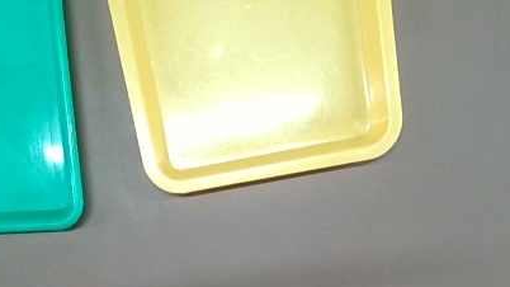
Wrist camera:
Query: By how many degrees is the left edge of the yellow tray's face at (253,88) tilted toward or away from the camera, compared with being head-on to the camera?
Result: Toward the camera by 1°.
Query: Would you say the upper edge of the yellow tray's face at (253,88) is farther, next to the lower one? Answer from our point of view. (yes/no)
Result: Yes.
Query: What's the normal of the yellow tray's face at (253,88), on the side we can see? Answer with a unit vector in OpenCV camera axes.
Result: [0.03, -0.09, -1.00]
